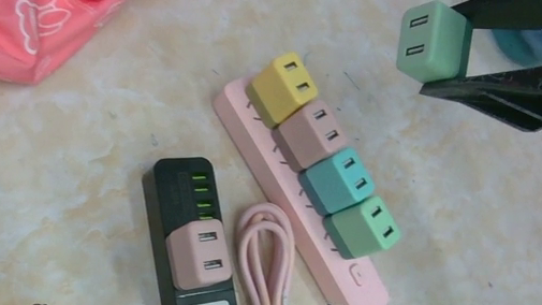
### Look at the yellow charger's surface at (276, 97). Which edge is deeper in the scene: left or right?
the left edge

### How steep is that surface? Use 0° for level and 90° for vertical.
87°

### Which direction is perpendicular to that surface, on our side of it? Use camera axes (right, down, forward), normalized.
(-0.66, 0.38, -0.65)

